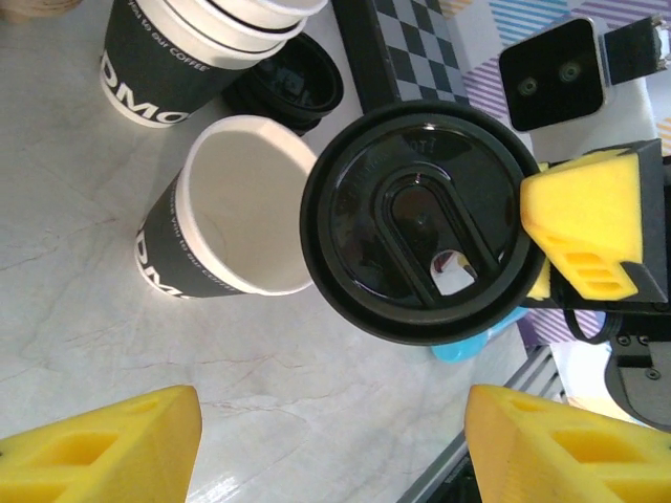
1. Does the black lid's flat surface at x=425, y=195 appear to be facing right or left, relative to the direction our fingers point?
left
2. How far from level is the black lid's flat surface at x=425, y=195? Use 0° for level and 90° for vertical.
52 degrees
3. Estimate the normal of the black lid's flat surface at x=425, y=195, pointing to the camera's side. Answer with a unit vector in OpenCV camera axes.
[-0.13, 0.01, -0.99]
